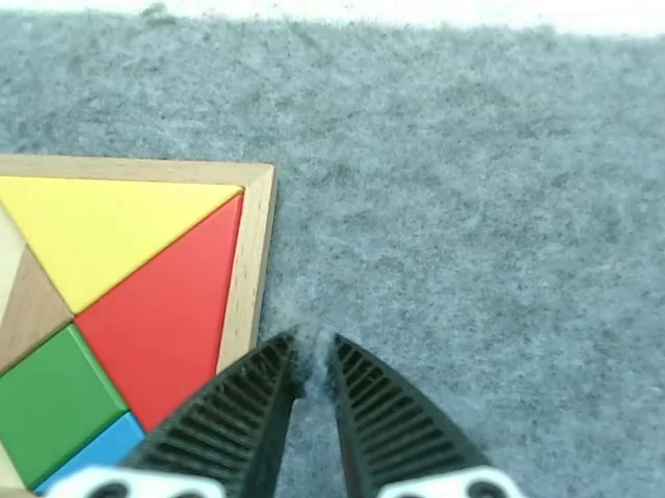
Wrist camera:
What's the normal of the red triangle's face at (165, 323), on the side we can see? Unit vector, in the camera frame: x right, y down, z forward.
x=-0.05, y=-0.33, z=-0.94
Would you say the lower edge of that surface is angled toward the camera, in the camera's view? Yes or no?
Yes
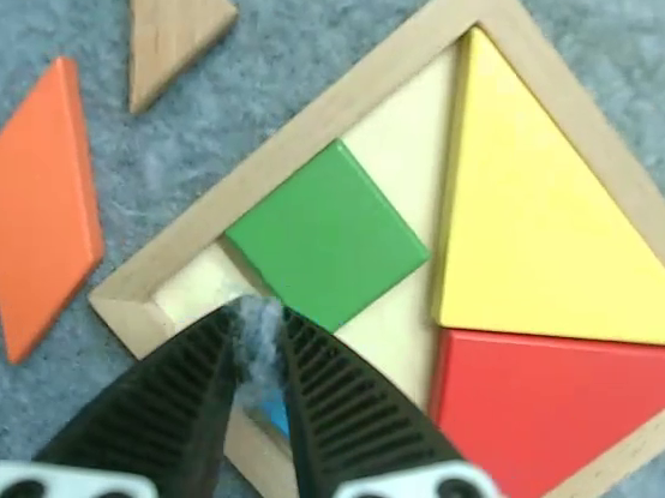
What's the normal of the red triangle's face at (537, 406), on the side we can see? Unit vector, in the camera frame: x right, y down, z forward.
x=0.07, y=0.21, z=-0.97
